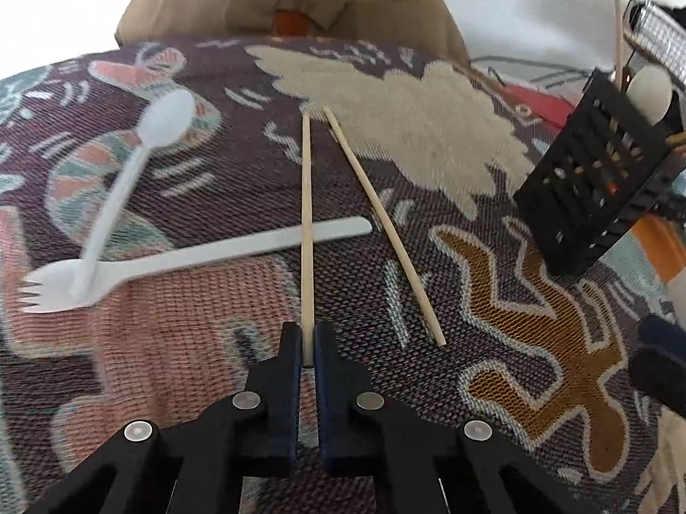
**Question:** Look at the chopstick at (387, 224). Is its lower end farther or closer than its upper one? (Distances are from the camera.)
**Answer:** closer

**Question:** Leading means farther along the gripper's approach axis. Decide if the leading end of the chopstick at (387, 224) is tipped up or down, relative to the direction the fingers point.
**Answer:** up

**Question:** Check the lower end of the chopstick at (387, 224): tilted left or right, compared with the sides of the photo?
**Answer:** right

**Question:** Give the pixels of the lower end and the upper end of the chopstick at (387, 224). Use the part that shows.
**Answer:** (443, 345) and (323, 107)

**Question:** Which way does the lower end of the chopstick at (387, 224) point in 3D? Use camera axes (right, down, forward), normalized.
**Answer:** x=0.32, y=0.81, z=-0.49

